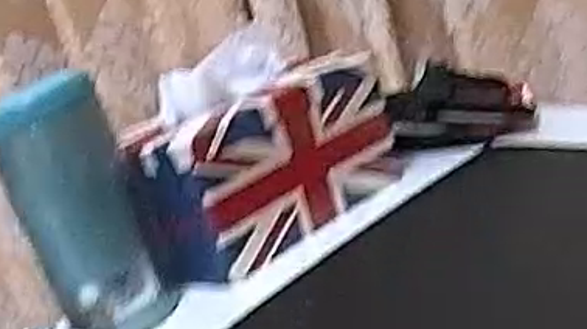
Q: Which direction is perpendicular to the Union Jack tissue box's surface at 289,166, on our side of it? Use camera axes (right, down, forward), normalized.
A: [0.68, -0.01, -0.74]
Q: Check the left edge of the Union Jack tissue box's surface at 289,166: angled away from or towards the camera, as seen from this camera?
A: Towards.
